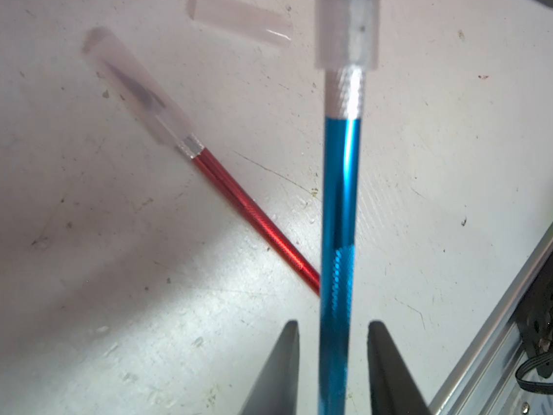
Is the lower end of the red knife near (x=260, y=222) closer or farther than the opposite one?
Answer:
Farther
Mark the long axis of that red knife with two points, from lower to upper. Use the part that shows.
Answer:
(x=322, y=289) and (x=198, y=153)
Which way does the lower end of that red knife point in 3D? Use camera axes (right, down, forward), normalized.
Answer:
(0.62, 0.68, 0.39)
